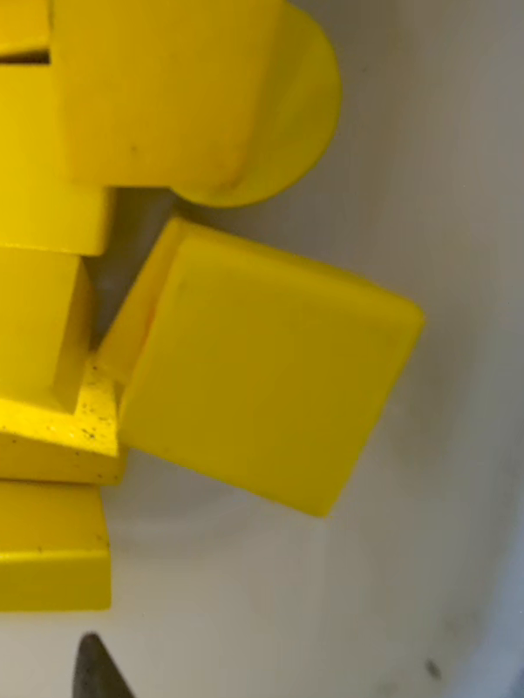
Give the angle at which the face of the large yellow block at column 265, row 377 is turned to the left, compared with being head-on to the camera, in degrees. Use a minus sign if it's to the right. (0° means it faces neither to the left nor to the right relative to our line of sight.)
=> -8
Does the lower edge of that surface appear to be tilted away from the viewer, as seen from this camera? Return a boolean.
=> True
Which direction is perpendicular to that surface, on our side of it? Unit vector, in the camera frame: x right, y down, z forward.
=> x=0.12, y=0.26, z=-0.96
